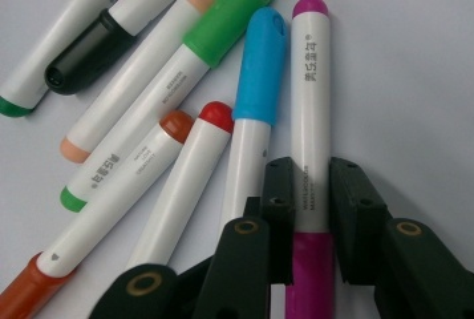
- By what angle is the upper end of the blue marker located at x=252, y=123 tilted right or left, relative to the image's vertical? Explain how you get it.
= Ends: upper x=272, y=8; lower x=234, y=231
Result: 10 degrees right
